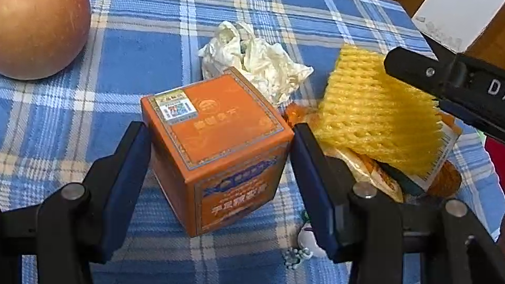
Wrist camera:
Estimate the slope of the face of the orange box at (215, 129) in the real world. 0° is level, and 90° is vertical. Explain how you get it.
Normal (right, down, forward): [0.12, -0.60, -0.79]
Up: [0.34, -0.44, -0.83]
Result: 15 degrees
